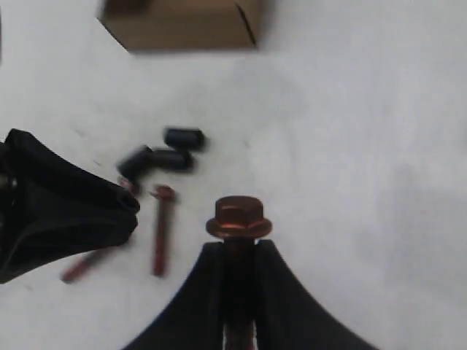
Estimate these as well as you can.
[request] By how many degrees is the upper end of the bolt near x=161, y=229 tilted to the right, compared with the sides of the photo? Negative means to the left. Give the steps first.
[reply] Ends: upper x=165, y=185; lower x=157, y=276
Result: 5
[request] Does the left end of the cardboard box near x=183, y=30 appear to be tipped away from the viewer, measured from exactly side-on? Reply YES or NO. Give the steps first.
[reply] Ends: left x=102, y=31; right x=259, y=28
Axis, right to left (right, down, forward): x=-0.95, y=-0.09, z=0.29
Result: YES
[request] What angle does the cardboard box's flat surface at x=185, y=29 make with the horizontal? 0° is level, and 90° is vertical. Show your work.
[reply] Normal (right, down, forward): x=-0.17, y=0.93, z=-0.31
Up: x=-0.30, y=-0.25, z=-0.92
Result: 84°
